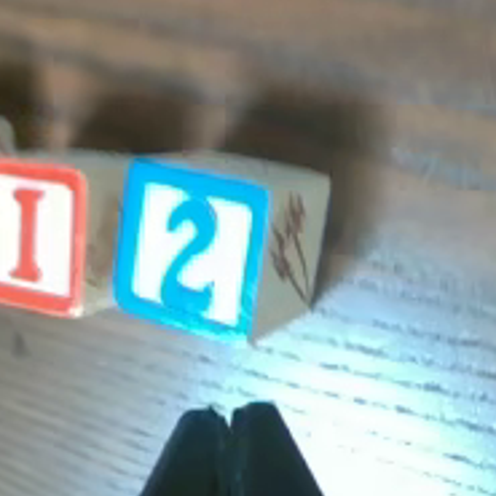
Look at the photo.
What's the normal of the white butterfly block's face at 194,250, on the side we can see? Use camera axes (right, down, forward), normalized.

(-0.41, 0.12, -0.91)

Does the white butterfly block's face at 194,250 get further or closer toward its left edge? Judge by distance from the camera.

further

